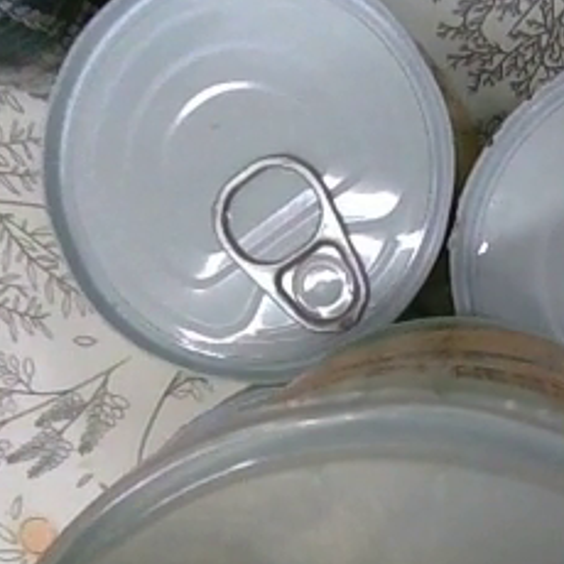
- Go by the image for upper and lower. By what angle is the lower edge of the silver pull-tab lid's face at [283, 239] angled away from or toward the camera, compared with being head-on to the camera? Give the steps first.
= Normal (right, down, forward): (-0.25, 0.09, -0.96)
Result: 3 deg away from the camera.
